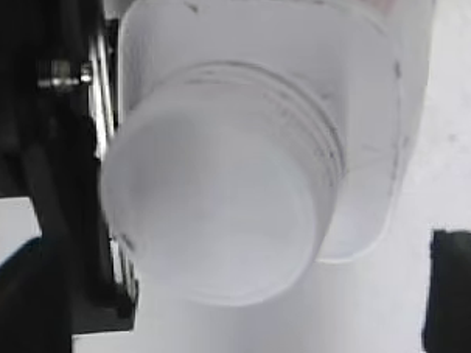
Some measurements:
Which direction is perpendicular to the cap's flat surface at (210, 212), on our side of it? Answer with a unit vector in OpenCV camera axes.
(-0.31, 0.40, -0.86)
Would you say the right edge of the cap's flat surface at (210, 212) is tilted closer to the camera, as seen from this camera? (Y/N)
Y
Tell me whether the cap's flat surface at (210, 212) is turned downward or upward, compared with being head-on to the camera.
down
